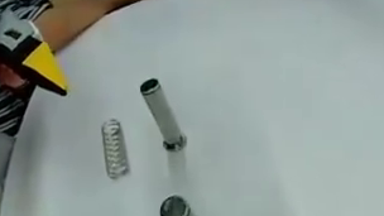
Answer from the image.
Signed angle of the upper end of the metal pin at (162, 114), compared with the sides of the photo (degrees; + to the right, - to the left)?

-25

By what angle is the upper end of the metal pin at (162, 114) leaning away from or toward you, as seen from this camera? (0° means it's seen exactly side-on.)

43° toward me

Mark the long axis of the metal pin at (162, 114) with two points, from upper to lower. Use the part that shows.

(146, 80) and (179, 149)

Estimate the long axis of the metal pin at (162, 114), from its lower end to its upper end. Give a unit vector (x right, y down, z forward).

x=-0.23, y=-0.70, z=-0.68

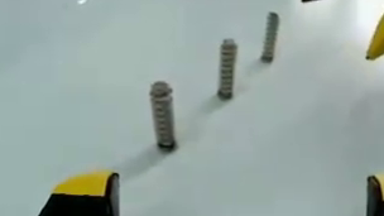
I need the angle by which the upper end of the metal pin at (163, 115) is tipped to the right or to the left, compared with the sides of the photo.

6° to the left

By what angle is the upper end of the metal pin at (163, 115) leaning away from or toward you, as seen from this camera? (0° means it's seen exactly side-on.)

44° toward me

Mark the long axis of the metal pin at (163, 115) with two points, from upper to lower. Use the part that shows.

(160, 81) and (167, 149)

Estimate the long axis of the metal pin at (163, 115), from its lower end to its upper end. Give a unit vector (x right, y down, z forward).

x=0.00, y=-0.74, z=-0.67

